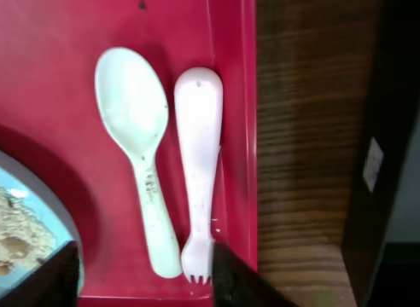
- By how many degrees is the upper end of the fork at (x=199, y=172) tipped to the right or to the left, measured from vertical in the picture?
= 0 degrees
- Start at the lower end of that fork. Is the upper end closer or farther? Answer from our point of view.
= closer
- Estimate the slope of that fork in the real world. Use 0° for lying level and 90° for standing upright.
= 2 degrees
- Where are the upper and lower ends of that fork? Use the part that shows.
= (x=198, y=67) and (x=200, y=283)
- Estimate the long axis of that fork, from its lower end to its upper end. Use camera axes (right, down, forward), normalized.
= [0.01, -0.84, -0.55]
